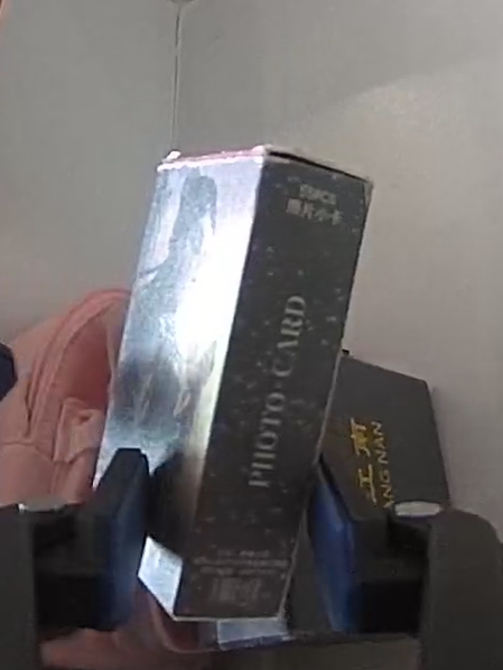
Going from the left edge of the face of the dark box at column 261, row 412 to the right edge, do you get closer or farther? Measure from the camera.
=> farther
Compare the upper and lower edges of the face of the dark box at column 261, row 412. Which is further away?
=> the lower edge
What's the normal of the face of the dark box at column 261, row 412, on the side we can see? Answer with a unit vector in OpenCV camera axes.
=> [0.29, 0.14, -0.94]
